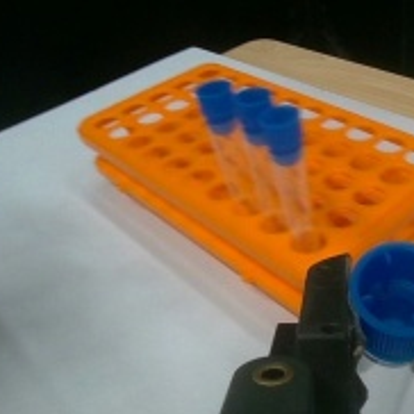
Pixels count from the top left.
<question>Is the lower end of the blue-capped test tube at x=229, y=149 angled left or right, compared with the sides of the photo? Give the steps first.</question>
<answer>Ends: lower x=247, y=212; upper x=210, y=82
Result: right</answer>
